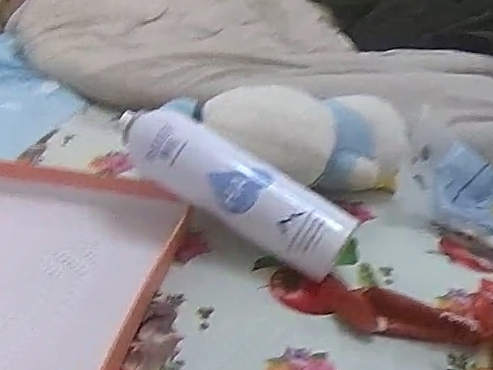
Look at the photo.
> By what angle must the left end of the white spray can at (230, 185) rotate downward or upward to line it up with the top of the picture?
turn it 32° downward
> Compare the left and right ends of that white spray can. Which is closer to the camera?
the right end
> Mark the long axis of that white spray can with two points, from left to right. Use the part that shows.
(122, 117) and (340, 255)
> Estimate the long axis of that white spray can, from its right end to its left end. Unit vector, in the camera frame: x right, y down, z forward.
(-0.82, -0.53, 0.23)
